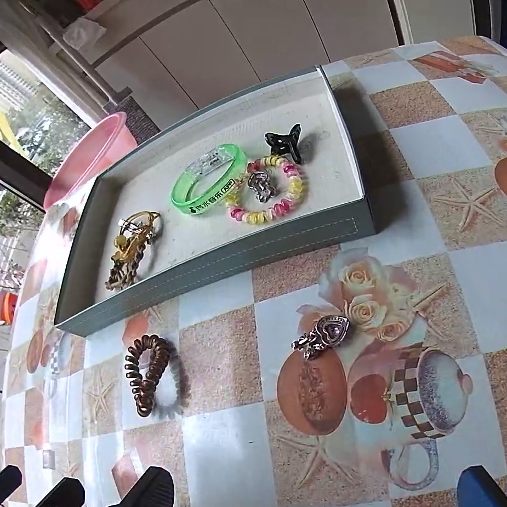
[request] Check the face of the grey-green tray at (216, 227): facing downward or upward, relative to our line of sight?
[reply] upward
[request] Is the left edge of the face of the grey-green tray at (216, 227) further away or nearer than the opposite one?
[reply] further away
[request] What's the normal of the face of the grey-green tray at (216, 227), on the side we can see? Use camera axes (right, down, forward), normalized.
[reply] (-0.46, -0.51, -0.73)
